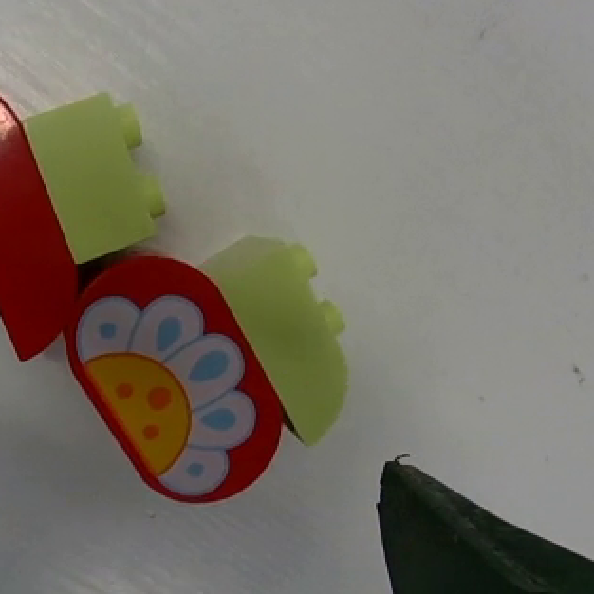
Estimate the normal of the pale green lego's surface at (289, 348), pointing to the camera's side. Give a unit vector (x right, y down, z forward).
(0.40, 0.10, -0.91)
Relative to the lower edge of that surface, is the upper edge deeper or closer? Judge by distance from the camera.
closer
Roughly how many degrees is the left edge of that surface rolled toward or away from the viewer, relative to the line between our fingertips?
toward by 17 degrees
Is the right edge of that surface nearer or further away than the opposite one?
further away
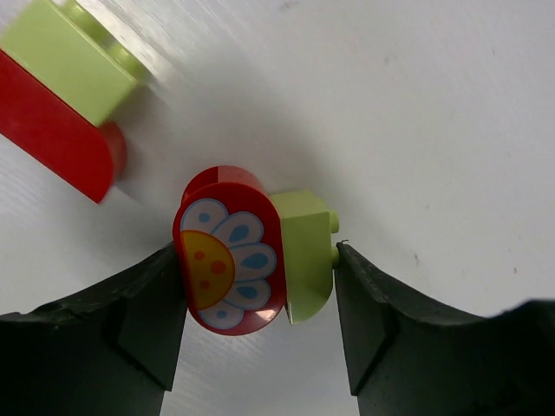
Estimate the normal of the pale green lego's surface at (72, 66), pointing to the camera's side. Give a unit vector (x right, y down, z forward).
(0.24, 0.31, -0.92)
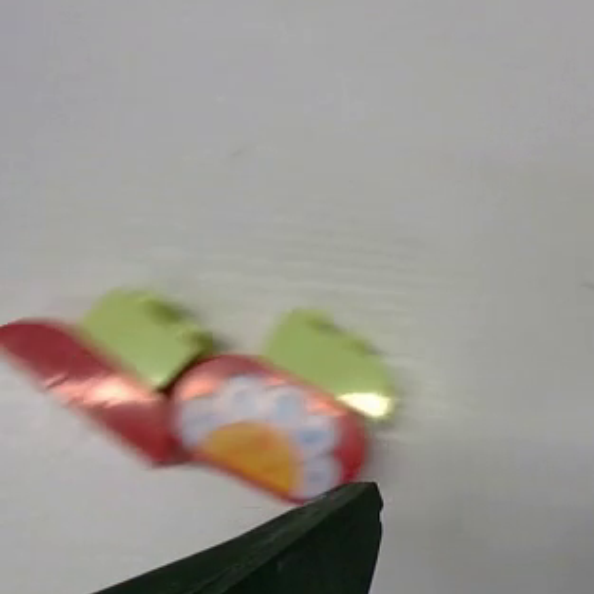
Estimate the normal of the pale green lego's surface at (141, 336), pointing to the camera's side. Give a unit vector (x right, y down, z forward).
(-0.10, -0.17, -0.98)
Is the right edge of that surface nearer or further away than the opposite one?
nearer
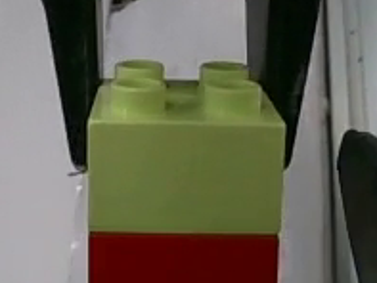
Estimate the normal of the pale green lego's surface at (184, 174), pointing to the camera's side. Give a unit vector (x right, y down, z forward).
(0.05, 0.25, -0.97)
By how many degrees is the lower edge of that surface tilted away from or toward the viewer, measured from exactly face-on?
away by 17 degrees
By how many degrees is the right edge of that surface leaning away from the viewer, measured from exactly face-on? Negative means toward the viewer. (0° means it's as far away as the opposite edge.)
3
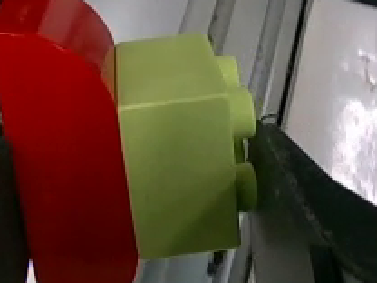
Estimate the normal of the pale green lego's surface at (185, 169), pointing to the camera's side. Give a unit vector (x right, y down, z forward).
(0.07, 0.52, -0.85)
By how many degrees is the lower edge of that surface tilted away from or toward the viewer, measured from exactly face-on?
away by 34 degrees
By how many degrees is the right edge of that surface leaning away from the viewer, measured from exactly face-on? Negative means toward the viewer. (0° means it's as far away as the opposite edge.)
5
